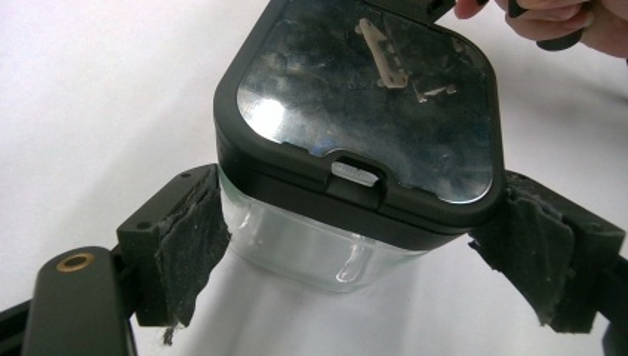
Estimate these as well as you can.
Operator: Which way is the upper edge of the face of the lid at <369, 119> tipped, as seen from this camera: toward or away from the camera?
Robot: away
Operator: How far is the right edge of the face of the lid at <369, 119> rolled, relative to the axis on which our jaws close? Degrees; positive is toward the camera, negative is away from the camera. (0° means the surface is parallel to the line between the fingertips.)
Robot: -12
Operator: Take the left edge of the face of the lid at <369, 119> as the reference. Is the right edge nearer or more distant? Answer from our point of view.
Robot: more distant
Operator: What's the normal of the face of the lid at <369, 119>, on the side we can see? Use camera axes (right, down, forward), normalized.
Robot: [0.20, -0.50, -0.84]
